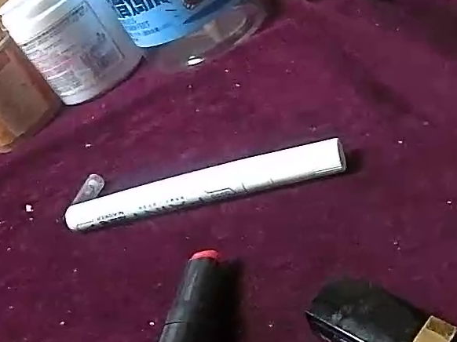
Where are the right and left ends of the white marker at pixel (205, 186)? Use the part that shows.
(346, 153) and (65, 222)
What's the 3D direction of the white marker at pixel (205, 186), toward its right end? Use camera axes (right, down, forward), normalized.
x=0.89, y=-0.23, z=-0.40
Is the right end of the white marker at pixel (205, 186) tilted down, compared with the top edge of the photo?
no
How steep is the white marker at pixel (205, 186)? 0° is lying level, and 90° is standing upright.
0 deg
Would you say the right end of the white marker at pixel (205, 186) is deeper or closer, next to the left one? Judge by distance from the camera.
closer
